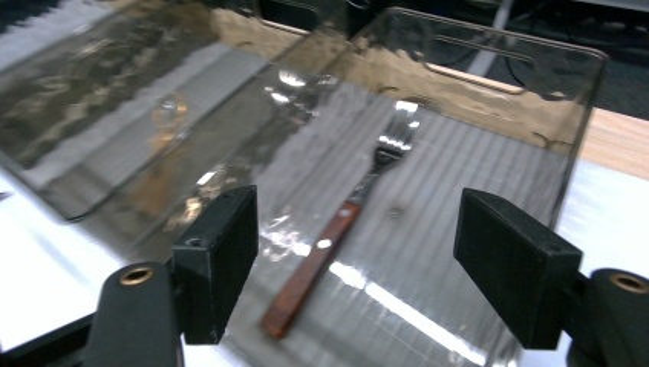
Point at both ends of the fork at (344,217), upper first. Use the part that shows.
(418,105) and (268,333)
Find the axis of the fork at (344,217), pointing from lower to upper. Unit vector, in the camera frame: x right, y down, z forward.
(0.51, -0.67, 0.53)
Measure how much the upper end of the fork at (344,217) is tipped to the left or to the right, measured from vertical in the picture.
33 degrees to the right
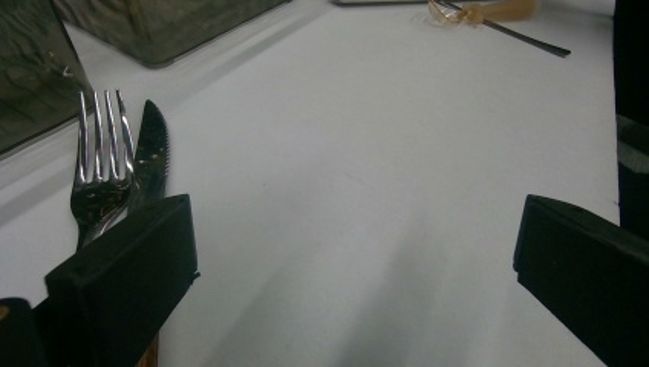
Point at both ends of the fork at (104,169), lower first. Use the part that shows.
(88,250) and (119,91)
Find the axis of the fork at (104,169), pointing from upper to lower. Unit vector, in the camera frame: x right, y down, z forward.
(0.23, 0.79, -0.57)
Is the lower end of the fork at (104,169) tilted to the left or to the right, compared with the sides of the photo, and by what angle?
11 degrees to the left
